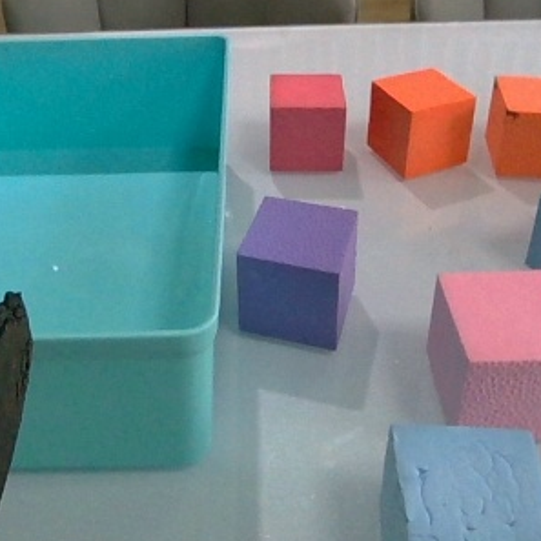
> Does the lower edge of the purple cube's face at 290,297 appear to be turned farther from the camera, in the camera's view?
yes
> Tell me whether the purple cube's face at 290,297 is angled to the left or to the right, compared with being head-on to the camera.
left
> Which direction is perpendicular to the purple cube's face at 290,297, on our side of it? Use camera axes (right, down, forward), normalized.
x=-0.25, y=0.65, z=-0.71
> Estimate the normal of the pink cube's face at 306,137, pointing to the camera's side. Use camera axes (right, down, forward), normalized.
x=0.02, y=0.69, z=-0.73
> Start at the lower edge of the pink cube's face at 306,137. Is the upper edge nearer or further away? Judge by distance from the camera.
nearer
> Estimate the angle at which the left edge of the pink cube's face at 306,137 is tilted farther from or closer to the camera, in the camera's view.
5° closer
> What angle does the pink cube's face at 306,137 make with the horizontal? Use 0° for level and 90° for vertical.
87°
